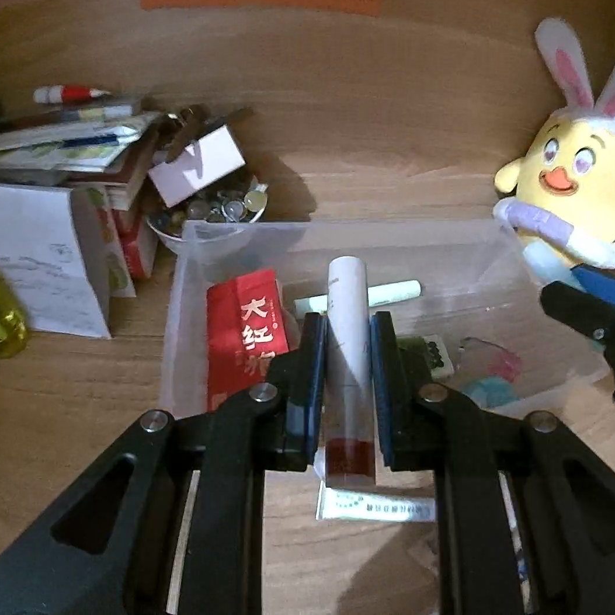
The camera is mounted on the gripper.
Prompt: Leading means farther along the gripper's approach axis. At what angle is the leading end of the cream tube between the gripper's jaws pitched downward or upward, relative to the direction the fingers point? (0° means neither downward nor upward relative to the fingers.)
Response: 29° upward.

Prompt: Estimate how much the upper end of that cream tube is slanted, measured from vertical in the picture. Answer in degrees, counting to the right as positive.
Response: -1

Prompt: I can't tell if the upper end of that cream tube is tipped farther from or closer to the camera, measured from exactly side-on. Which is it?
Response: Farther from the camera.

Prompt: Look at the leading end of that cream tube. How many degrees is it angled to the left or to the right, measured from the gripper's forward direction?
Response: 0°.

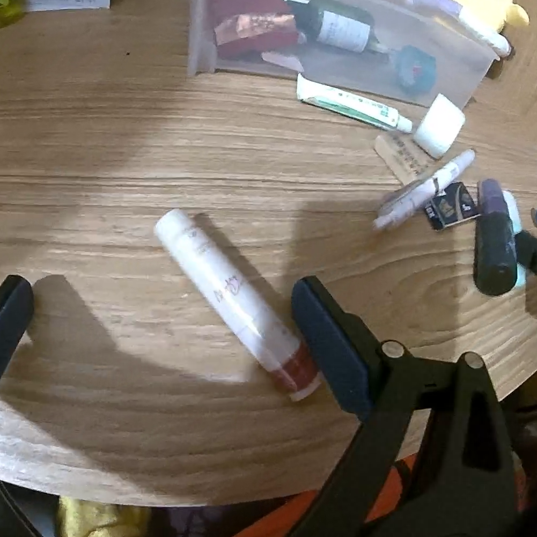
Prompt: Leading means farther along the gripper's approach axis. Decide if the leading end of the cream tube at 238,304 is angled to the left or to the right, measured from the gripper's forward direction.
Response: To the left.

